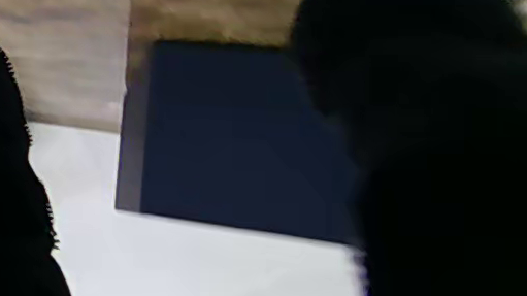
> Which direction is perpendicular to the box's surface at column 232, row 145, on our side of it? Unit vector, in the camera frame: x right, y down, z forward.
[0.25, -0.16, -0.96]
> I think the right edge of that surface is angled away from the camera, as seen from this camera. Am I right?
Yes
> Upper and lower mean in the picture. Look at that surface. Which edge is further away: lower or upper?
Upper
